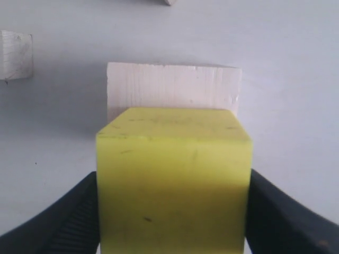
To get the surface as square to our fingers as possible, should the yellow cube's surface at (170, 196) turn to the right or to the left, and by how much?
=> Turn it to the right by 3°.
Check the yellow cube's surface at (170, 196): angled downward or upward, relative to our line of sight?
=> Downward.
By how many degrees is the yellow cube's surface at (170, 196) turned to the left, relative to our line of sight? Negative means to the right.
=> 2
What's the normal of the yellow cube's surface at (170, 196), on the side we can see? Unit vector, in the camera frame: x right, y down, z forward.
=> [-0.04, 0.20, -0.98]
